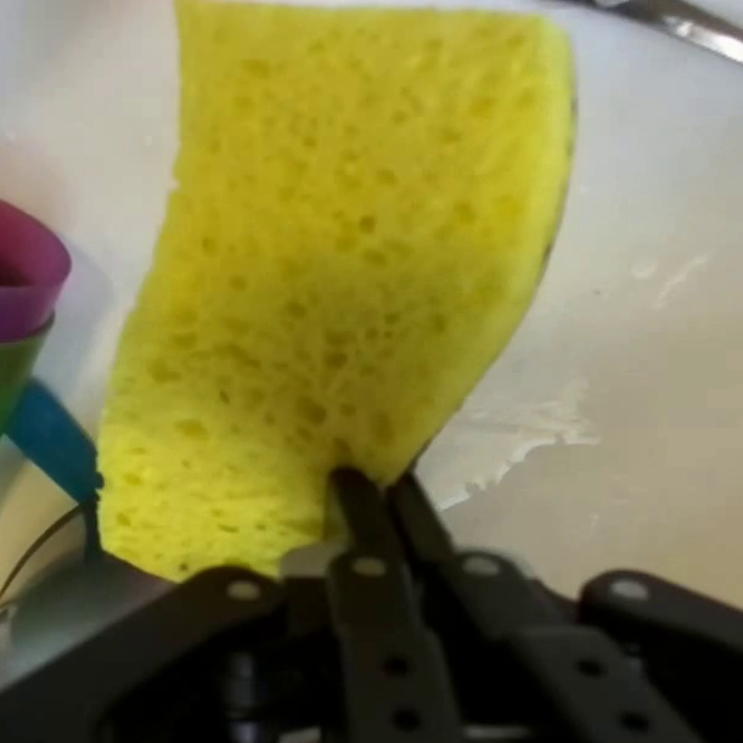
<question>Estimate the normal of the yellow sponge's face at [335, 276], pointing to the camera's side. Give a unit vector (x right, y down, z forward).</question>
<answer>(-0.17, 0.25, -0.95)</answer>
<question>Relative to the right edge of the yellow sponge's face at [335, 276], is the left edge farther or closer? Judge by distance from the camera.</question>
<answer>Farther.</answer>
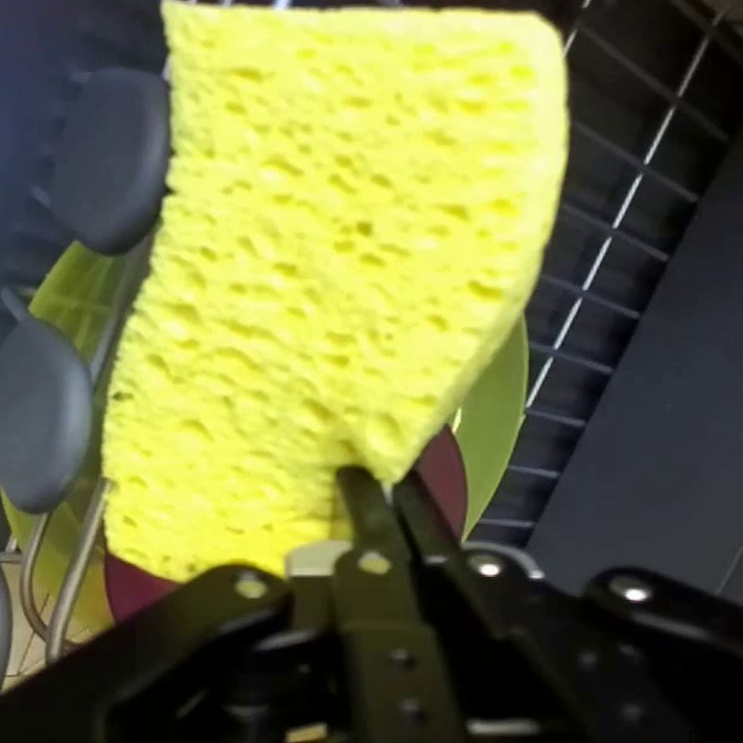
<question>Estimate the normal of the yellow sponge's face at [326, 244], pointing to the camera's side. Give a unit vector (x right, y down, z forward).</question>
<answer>(-0.26, 0.10, -0.96)</answer>
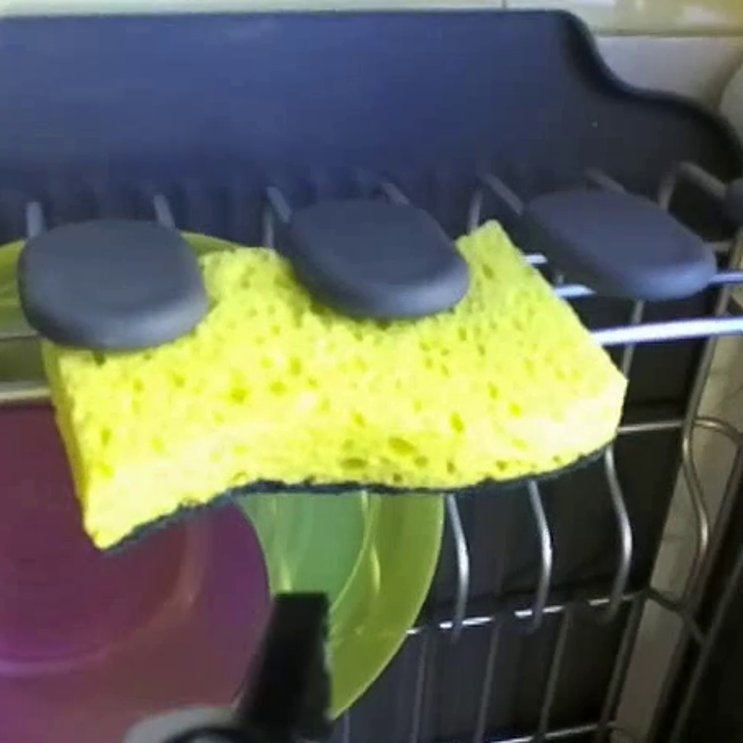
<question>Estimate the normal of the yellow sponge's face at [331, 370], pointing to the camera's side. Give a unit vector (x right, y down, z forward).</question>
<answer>(0.05, -0.78, -0.63)</answer>
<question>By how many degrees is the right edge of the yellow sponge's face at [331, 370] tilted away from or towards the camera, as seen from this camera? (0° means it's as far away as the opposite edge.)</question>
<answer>3° away.</answer>
